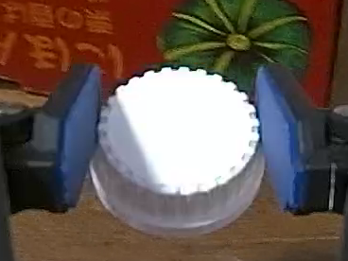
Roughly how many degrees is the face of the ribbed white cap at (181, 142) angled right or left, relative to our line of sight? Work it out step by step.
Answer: Normal (right, down, forward): x=-0.03, y=-0.50, z=-0.86
Result: Left by 1°.
